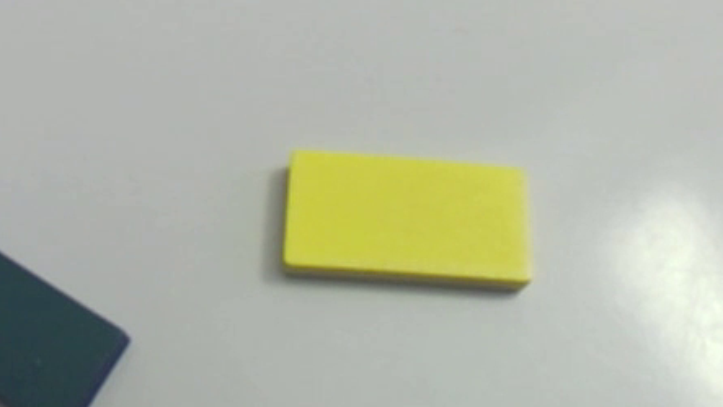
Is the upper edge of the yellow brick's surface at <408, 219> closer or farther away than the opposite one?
Farther away.
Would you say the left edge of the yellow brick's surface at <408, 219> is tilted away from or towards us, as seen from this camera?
Towards us.
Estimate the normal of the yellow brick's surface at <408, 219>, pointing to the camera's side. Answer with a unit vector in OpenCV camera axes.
x=0.10, y=-0.36, z=-0.93
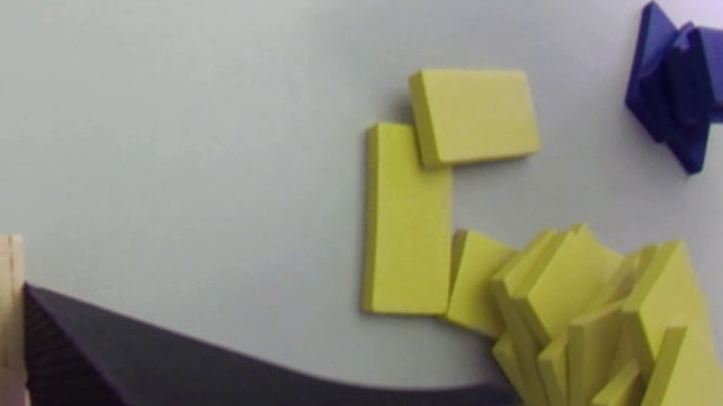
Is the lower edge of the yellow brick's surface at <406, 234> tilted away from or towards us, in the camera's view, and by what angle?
5° towards us.
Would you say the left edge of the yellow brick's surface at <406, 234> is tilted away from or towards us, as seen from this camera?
Towards us.
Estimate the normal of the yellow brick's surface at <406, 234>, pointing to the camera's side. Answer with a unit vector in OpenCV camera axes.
x=0.44, y=-0.12, z=-0.89
